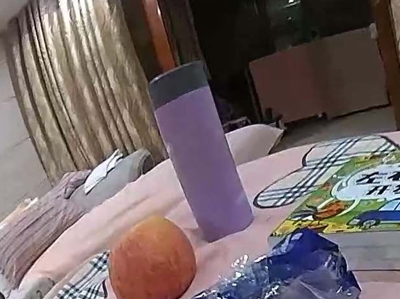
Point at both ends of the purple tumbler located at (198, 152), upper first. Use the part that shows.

(171, 69) and (232, 235)

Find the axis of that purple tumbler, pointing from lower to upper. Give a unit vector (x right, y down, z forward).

(-0.39, -0.92, -0.08)

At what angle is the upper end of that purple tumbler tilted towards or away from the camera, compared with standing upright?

2° away from the camera

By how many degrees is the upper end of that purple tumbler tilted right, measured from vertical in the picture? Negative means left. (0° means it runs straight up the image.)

-20

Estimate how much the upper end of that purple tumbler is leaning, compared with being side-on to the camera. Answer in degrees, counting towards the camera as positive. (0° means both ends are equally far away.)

5

